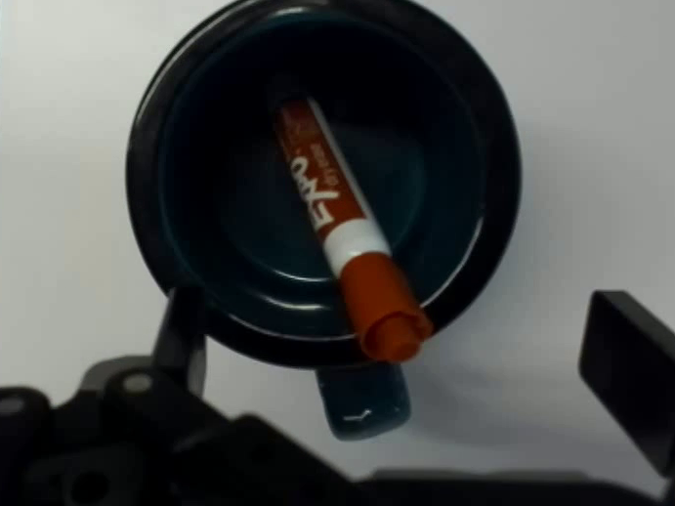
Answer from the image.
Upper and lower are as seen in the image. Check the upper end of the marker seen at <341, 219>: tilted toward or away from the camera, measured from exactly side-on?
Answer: away from the camera
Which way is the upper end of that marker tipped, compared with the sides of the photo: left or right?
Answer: left
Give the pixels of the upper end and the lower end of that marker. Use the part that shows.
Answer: <276, 80> and <406, 360>
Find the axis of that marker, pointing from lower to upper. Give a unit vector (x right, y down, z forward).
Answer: (-0.30, -0.69, 0.66)
